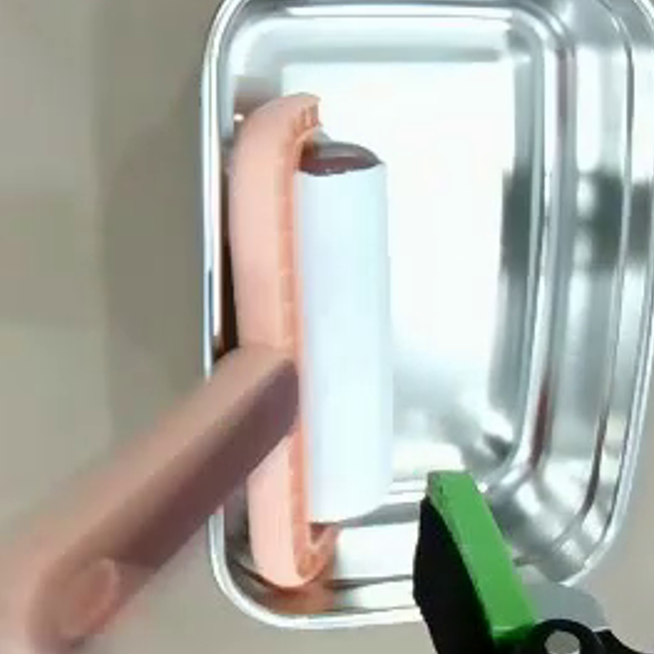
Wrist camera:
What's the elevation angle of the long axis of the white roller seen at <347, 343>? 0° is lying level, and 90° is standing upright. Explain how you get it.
Ends: upper <341, 167>; lower <347, 520>
Axis, lower to upper (right, down, forward): (-0.03, -0.93, -0.37)
Up: (0.23, 0.30, -0.92)
Result: 3°
